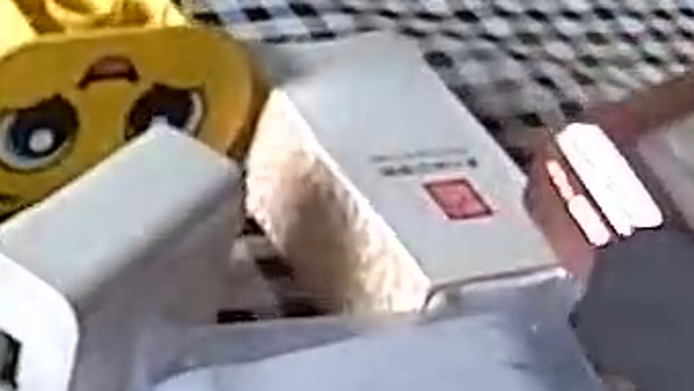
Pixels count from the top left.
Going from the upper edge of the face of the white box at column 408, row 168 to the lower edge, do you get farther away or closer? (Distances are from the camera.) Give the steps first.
Normal (right, down, forward): [0.26, -0.77, -0.58]
Result: Closer
